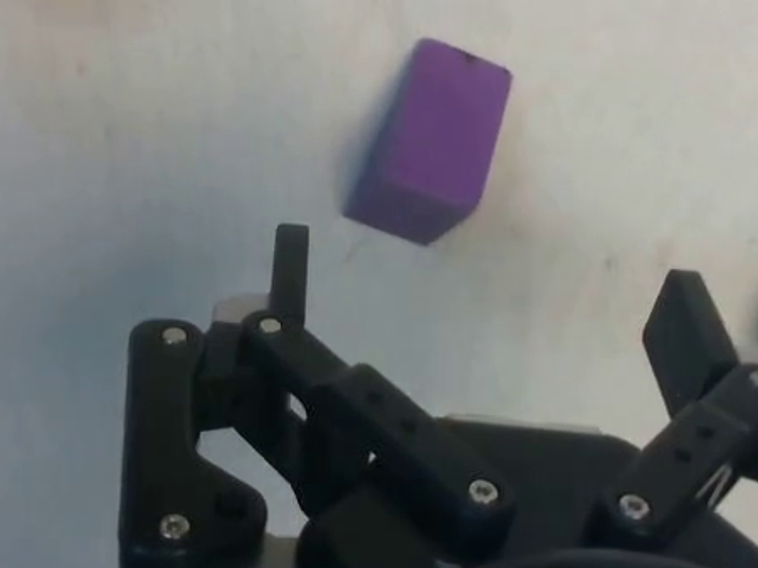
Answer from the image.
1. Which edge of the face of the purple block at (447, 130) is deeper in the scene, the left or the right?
the right edge
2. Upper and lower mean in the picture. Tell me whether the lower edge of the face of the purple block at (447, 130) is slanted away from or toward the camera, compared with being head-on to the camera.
toward the camera
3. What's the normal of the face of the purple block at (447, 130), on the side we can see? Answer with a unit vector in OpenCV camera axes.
x=0.22, y=-0.16, z=-0.96
